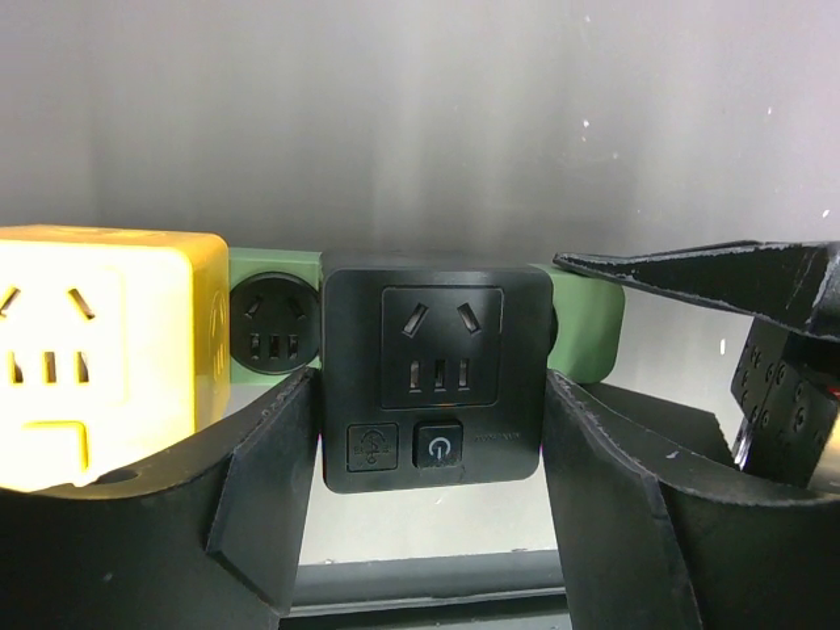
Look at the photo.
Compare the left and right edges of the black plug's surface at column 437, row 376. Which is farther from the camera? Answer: right
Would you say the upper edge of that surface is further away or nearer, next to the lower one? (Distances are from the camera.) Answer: nearer
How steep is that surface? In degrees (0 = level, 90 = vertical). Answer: 1 degree
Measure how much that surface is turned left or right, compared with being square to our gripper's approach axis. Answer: 16 degrees right
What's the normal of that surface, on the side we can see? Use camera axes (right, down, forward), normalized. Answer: [0.19, 0.21, -0.96]
